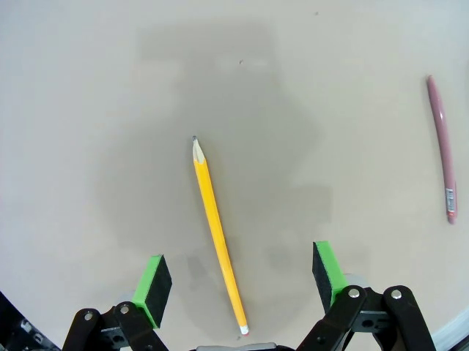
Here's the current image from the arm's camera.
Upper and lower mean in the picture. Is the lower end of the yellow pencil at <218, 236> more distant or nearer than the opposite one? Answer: more distant
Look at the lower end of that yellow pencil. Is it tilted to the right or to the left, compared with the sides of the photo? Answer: right
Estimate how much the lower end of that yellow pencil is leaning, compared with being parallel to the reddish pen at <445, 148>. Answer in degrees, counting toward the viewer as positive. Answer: -6
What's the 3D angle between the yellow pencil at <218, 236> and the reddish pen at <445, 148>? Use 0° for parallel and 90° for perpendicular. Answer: 18 deg
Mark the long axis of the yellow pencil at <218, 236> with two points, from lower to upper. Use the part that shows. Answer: <245, 335> and <194, 136>
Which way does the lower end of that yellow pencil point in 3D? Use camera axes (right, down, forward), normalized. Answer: x=0.18, y=0.92, z=0.35
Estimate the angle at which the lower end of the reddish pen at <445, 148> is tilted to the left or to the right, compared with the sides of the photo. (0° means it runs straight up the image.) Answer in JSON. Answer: {"direction": "right", "degrees": 9}
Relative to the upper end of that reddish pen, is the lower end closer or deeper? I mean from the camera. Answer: deeper
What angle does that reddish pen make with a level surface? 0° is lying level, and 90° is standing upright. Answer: 0 deg
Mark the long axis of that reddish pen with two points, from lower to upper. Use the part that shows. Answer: <452, 223> and <428, 75>
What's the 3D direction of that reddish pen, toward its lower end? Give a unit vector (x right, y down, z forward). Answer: x=0.48, y=0.83, z=0.31
